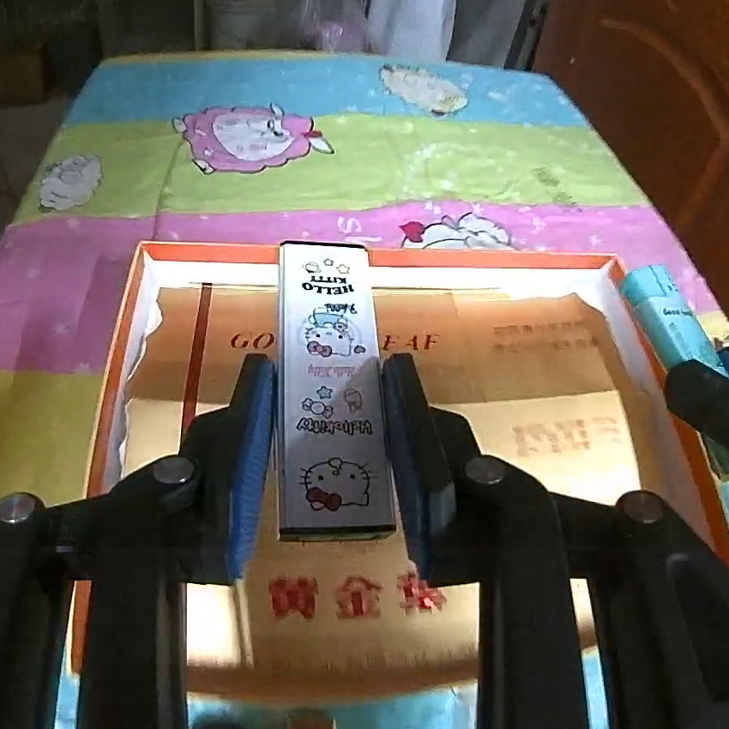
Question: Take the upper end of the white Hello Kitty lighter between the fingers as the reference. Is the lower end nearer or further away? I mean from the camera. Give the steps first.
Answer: Ends: lower (337,541); upper (322,239)
Axis, upper to lower (right, down, forward): [0.08, 0.90, -0.42]
Result: Nearer

